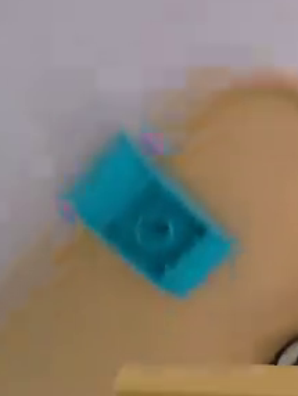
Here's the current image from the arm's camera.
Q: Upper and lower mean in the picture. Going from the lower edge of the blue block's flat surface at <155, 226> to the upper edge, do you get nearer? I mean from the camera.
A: Yes
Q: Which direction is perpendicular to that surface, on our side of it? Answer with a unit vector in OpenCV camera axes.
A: (-0.08, 0.26, -0.96)
